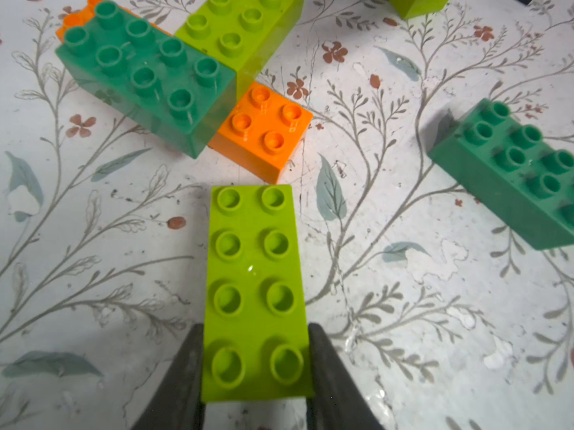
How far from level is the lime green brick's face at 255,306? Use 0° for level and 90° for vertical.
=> 10°
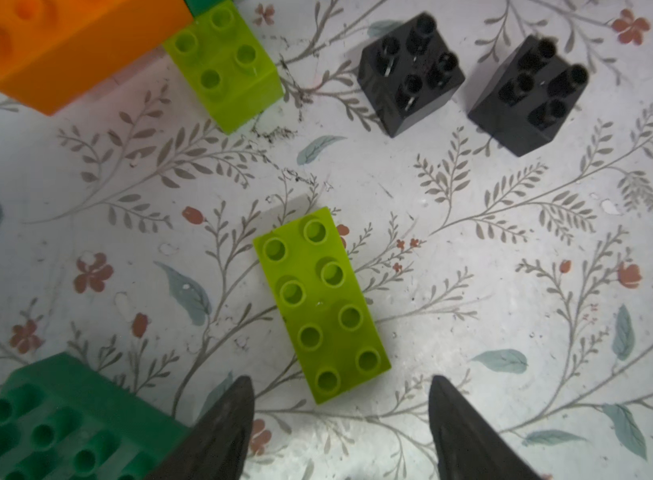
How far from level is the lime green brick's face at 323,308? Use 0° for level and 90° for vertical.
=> 3°
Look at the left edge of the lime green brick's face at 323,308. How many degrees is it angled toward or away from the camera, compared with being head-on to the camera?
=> 1° away
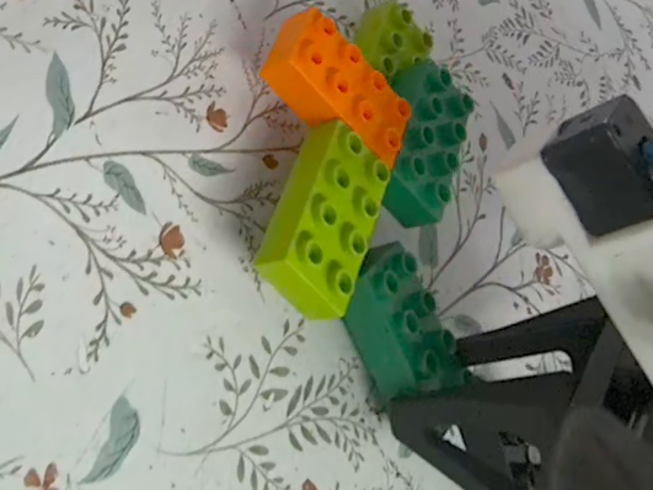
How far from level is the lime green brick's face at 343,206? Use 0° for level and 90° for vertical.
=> 4°
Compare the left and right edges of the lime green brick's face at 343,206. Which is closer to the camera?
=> Left
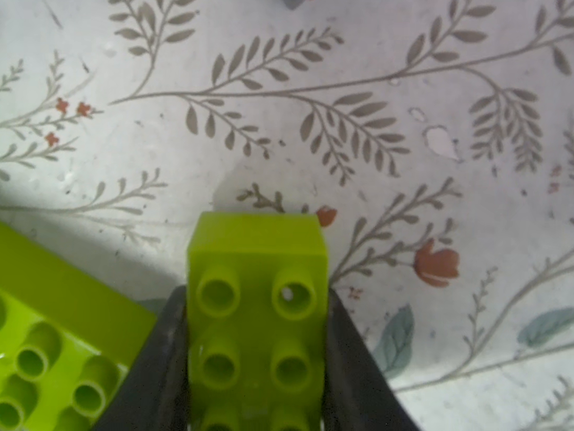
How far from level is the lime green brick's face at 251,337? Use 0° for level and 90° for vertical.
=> 5°
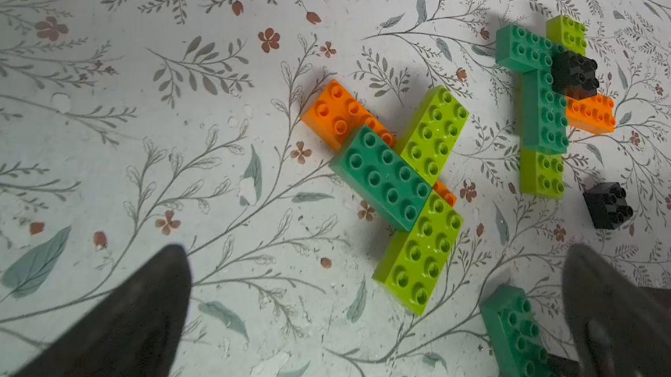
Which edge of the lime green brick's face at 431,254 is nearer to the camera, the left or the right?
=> Left
